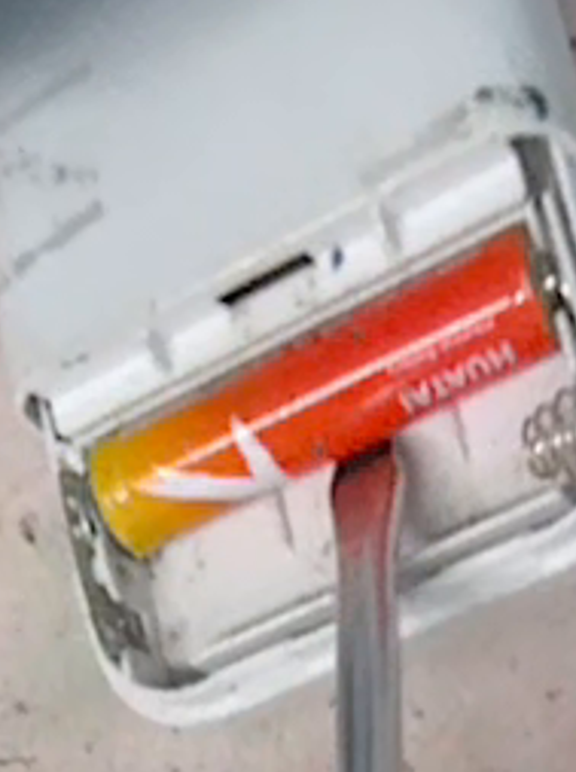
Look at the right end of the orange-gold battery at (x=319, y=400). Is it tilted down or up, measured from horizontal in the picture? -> up
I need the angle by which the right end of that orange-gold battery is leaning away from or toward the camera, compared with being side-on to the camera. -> 12° toward the camera
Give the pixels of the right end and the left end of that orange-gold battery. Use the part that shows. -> (x=546, y=285) and (x=98, y=512)
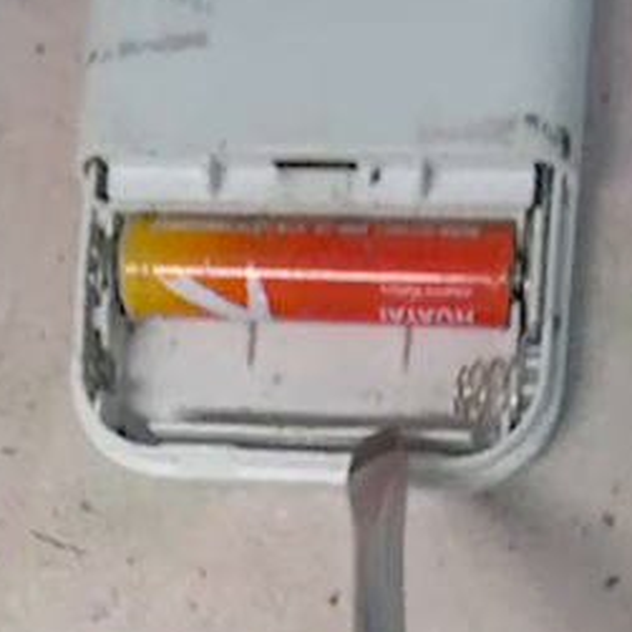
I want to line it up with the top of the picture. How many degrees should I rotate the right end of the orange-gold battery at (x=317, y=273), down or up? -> turn it 2° up
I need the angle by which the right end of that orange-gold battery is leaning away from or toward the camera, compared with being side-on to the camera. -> 15° toward the camera
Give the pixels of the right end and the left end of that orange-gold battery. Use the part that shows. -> (x=516, y=281) and (x=116, y=265)
